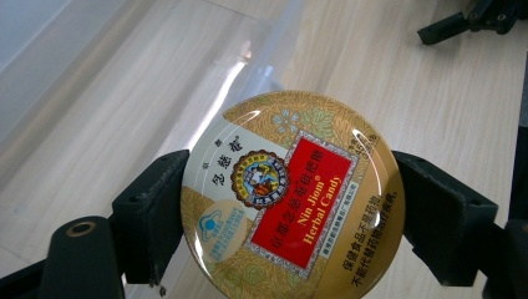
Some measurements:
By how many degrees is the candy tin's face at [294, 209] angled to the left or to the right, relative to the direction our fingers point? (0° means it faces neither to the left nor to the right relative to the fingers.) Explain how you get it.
Normal (right, down, forward): [0.00, -0.15, -0.99]
Fingers: [0.00, -0.30, 0.95]
Result: 0 deg.
